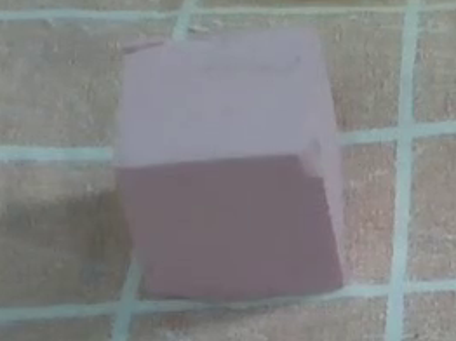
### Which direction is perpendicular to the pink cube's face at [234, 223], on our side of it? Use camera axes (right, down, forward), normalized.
x=-0.09, y=0.70, z=-0.71

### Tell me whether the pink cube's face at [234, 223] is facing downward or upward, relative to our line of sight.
downward

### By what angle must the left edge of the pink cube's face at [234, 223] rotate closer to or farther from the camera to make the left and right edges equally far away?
turn it 7 deg closer to the camera

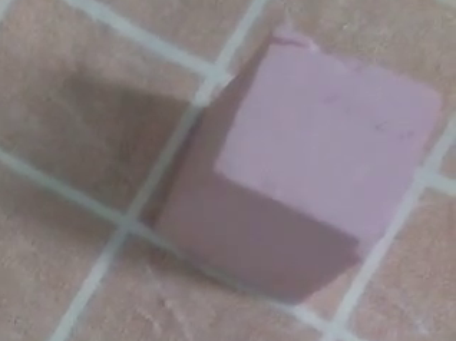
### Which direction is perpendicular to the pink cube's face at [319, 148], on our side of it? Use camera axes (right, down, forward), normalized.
x=0.35, y=-0.40, z=-0.85

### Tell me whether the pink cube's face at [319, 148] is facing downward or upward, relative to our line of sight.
upward

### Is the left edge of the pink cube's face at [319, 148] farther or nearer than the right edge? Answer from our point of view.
nearer

